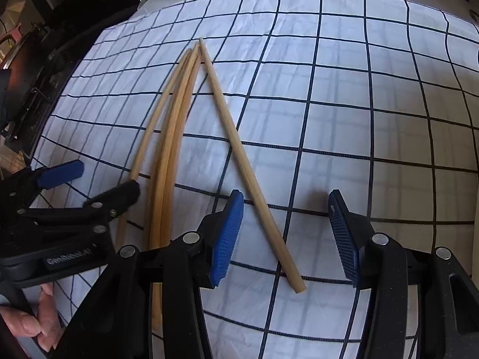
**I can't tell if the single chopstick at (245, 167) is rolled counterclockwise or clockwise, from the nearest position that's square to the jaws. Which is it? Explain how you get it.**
Ends: upper (200, 38); lower (301, 292)
Axis, lower to upper (right, down, forward): [-0.33, -0.87, 0.37]
Fingers: [0.19, -0.40, 0.90]
Result: Counterclockwise

